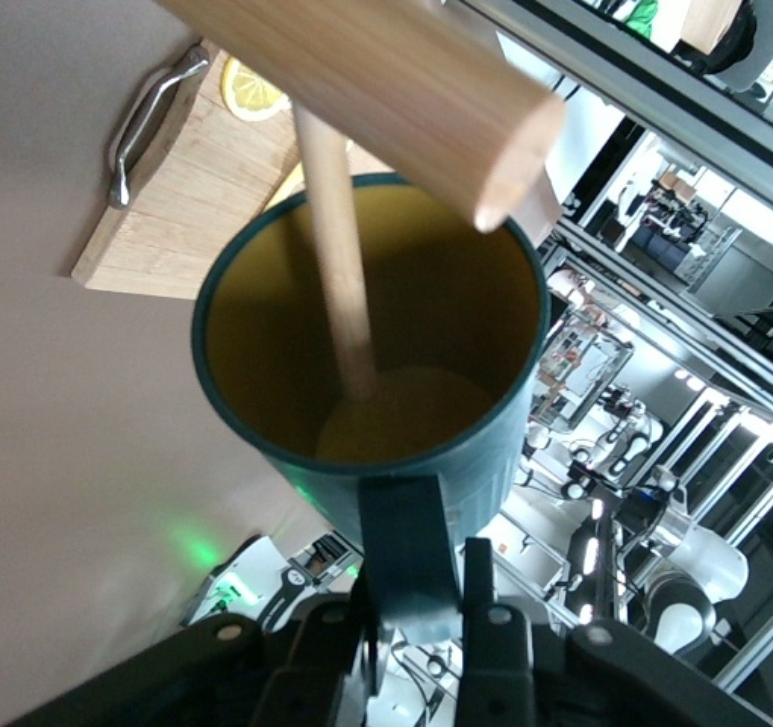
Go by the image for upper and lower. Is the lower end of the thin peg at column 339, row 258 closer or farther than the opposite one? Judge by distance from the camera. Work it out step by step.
Ends: lower column 361, row 399; upper column 315, row 103
Axis, upper to lower (right, down, forward): (0.07, 0.68, 0.73)
Result: farther
